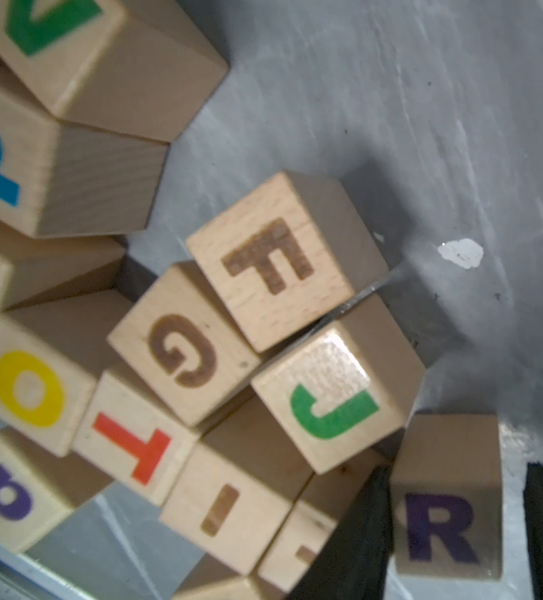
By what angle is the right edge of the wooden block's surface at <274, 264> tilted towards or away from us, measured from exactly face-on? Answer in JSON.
{"direction": "towards", "degrees": 31}
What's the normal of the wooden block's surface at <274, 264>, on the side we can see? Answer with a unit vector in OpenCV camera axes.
x=-0.52, y=0.24, z=-0.82
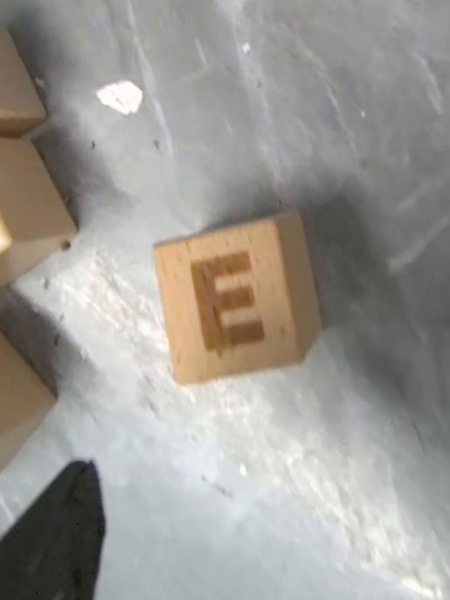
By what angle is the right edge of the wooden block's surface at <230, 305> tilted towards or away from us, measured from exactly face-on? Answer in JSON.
{"direction": "towards", "degrees": 16}
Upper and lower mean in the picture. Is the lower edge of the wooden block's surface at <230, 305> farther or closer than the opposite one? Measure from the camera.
farther
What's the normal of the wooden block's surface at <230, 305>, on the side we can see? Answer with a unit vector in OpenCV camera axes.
x=-0.28, y=0.18, z=-0.95
